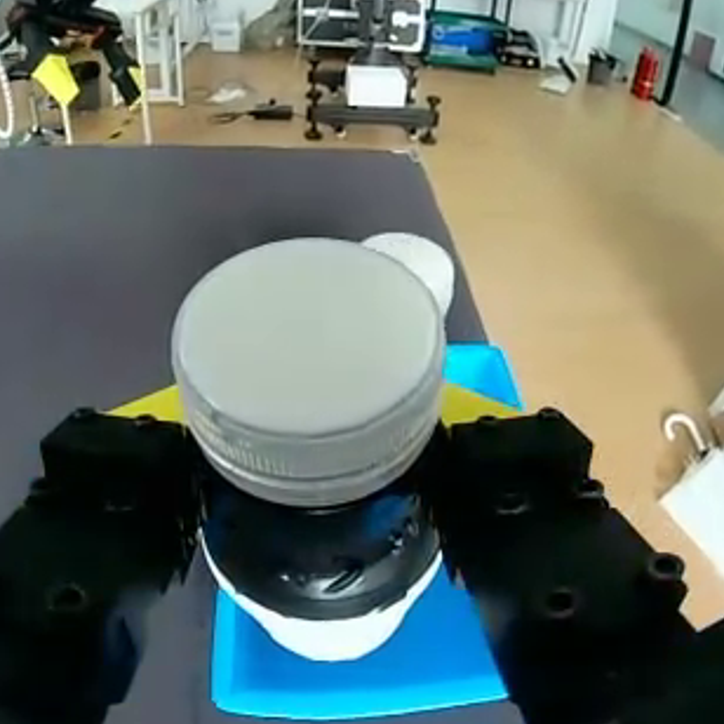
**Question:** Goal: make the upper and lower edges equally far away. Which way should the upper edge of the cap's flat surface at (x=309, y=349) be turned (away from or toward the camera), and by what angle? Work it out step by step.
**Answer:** Normal (right, down, forward): x=0.00, y=-0.53, z=-0.85
Result: Turn it toward the camera by 34 degrees

